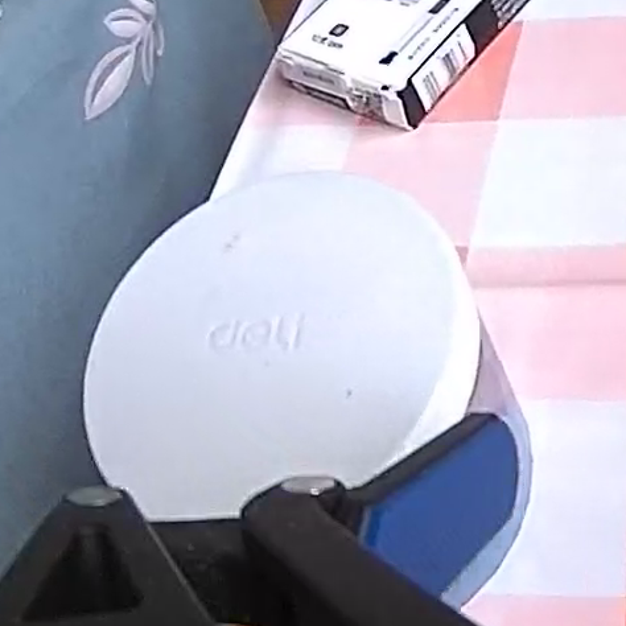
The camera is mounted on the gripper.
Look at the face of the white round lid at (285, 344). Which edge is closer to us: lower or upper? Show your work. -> Normal (right, down, forward): (-0.36, -0.57, -0.74)
Result: The lower edge.
